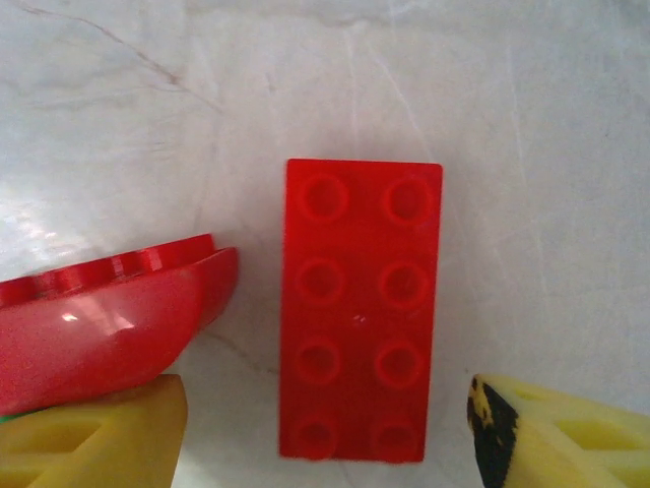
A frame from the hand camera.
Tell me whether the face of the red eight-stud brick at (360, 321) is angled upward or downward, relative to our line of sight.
down
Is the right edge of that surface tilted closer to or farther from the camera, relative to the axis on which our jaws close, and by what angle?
closer by 1°
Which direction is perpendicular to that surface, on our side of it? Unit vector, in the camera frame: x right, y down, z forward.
(-0.02, 0.08, -1.00)
